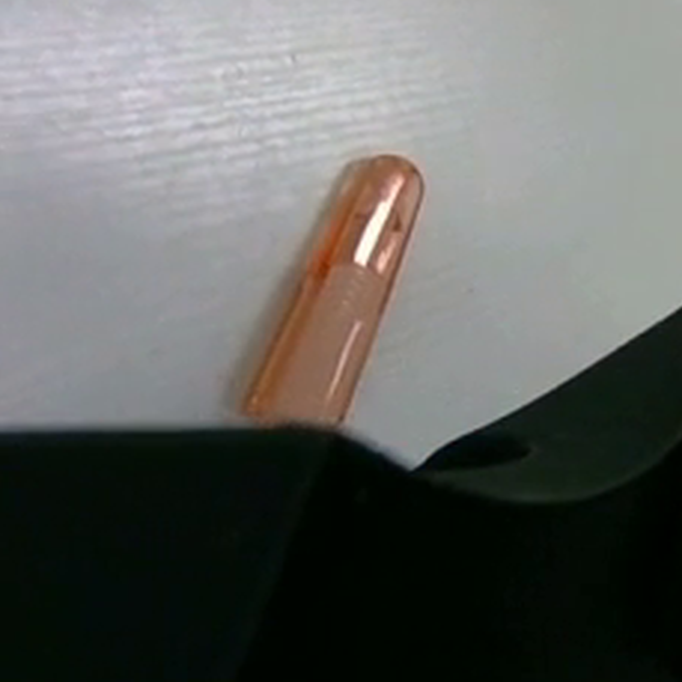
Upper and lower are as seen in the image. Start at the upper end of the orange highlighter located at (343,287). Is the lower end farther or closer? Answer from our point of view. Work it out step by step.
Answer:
Ends: lower (286,426); upper (397,157)
Axis, upper to lower (right, down, forward): x=-0.31, y=0.94, z=-0.17
Result: closer
